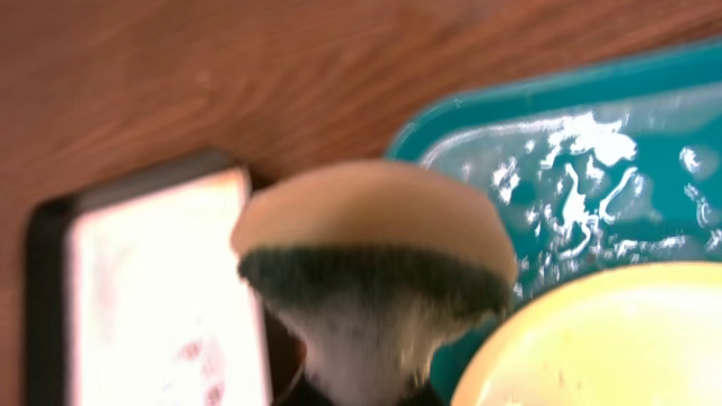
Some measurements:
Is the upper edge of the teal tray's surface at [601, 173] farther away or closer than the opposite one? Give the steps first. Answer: Normal (right, down, forward): [-0.35, -0.10, -0.93]
Result: Farther away
